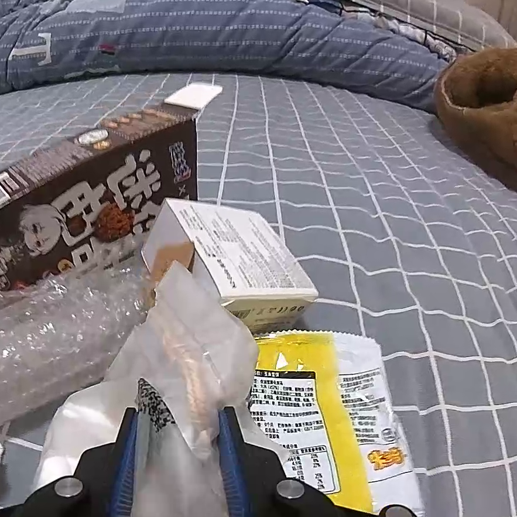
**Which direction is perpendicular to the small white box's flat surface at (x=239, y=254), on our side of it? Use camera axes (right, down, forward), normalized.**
x=0.52, y=-0.70, z=-0.49

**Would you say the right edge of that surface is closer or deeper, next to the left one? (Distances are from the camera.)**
Deeper

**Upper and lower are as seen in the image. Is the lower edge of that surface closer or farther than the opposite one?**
Closer

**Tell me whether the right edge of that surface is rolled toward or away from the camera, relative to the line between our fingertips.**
Away from the camera

